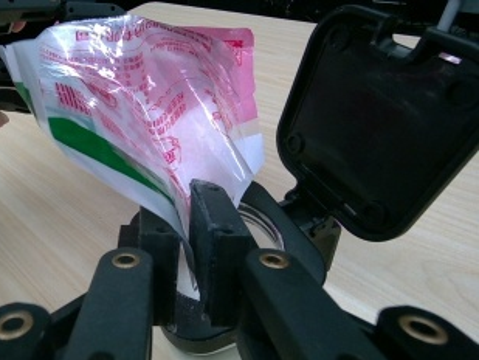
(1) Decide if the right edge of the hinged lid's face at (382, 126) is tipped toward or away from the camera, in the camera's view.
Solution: Toward
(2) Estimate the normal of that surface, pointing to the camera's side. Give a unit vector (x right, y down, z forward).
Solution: [-0.86, 0.15, -0.49]
